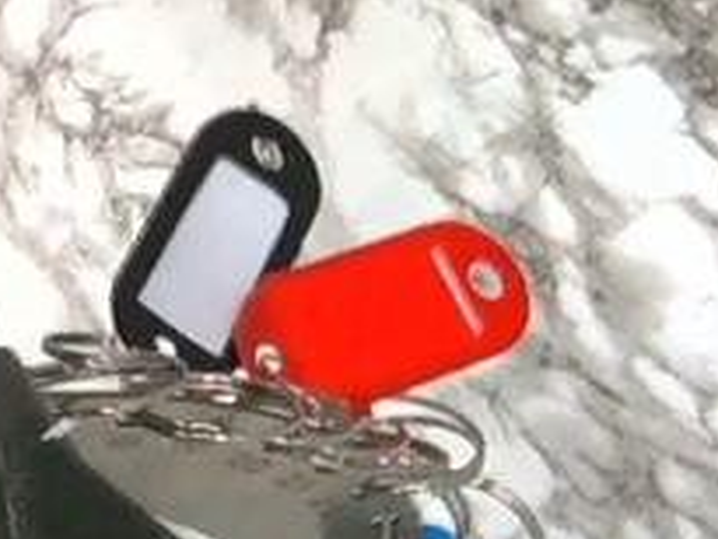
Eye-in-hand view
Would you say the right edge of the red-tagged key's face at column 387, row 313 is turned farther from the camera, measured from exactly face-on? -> yes
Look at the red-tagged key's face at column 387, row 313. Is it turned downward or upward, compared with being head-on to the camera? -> up
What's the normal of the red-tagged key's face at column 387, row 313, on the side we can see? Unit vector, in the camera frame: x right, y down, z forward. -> [0.44, -0.48, -0.76]
